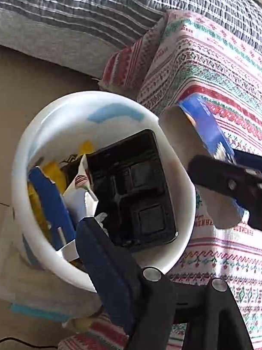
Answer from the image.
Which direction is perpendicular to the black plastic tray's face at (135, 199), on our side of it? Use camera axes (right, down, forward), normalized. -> x=-0.29, y=-0.28, z=-0.92
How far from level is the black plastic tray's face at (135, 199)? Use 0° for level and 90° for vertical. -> 46 degrees
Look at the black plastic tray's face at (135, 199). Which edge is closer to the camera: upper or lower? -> the lower edge
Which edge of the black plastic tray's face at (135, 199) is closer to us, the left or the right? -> the right edge
